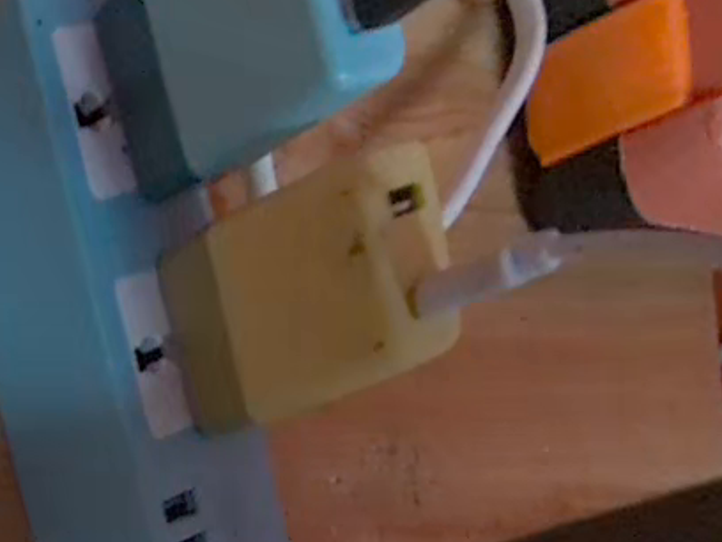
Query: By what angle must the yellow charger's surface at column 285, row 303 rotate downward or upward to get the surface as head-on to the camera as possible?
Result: Turn it up by 7°.
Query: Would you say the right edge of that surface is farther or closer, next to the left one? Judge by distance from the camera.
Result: Closer.
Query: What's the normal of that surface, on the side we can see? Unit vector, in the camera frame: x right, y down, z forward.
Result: (-0.39, 0.09, -0.92)
